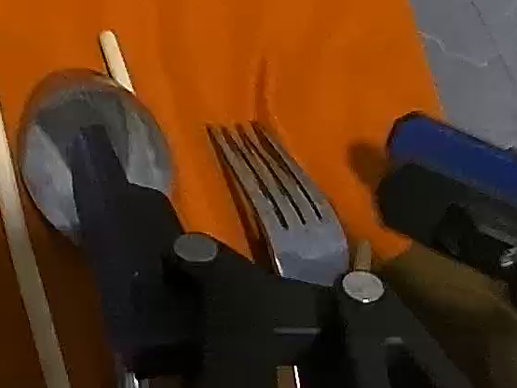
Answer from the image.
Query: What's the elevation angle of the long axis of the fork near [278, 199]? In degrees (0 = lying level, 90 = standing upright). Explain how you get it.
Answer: Ends: lower [330, 285]; upper [224, 114]
Axis, upper to lower (right, down, forward): x=0.50, y=0.77, z=-0.39
Up: x=0.60, y=-0.25, z=-0.76
Result: 24°
